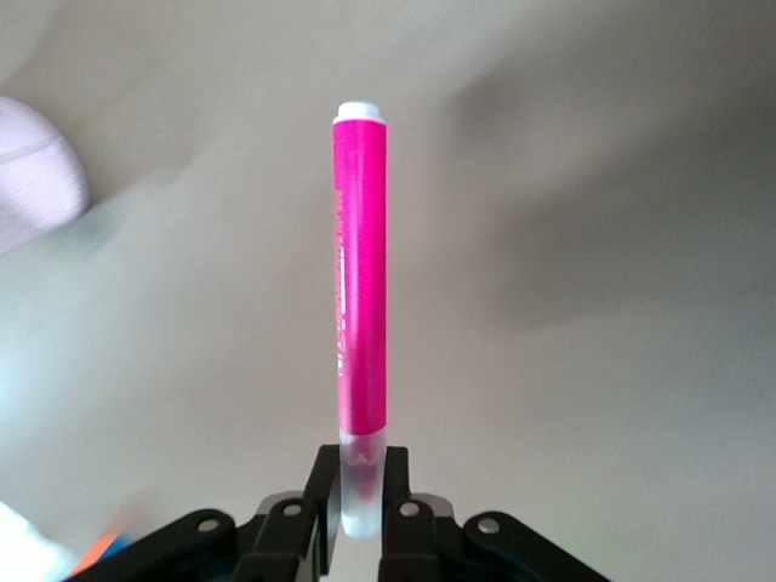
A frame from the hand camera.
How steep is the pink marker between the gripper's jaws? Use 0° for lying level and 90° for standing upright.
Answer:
17 degrees
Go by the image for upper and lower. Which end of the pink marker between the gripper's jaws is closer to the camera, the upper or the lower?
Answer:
upper
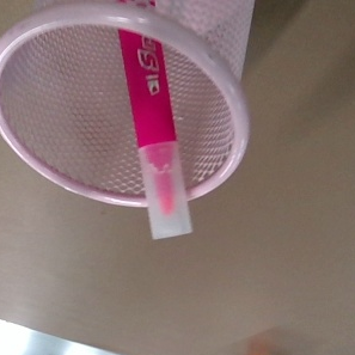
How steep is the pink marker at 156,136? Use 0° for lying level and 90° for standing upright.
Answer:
49 degrees
